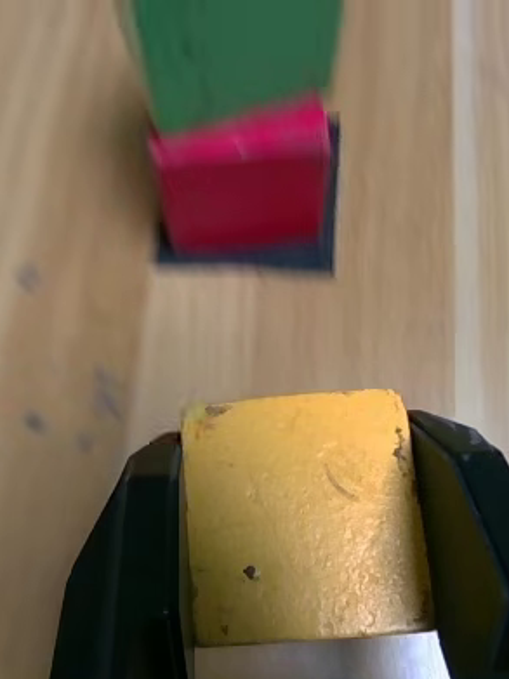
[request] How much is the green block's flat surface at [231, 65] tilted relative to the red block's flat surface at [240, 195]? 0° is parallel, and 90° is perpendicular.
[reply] 13°
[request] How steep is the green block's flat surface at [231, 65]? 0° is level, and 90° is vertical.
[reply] 83°
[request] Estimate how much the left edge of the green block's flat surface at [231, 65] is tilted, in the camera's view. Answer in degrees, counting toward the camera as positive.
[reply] 19
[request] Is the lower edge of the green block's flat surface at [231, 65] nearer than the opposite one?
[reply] no
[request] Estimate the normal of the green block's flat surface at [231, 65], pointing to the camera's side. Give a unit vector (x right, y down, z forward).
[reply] (0.27, 0.82, -0.50)
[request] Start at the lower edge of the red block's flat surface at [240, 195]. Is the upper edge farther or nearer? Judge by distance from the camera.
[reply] nearer
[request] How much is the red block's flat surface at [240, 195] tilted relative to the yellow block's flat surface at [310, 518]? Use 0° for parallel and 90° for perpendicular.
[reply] 90°
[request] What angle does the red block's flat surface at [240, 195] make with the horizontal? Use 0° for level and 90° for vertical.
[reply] 89°
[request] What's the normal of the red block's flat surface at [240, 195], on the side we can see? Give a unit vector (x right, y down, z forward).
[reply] (0.08, 0.90, -0.42)
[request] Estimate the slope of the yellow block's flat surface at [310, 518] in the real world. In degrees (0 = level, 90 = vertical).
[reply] 4°
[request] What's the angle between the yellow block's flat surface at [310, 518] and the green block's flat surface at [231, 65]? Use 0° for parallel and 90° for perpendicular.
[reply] 85°
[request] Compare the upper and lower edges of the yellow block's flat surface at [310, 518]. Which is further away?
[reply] upper
